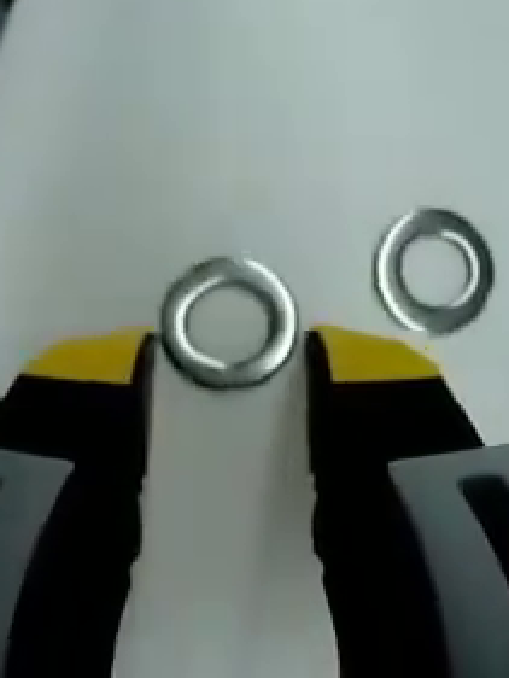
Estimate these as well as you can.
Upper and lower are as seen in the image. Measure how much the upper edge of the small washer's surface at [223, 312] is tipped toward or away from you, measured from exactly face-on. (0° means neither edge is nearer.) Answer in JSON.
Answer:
{"direction": "away", "degrees": 7}
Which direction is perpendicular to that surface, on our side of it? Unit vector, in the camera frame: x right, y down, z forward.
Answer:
x=0.03, y=-0.07, z=-1.00
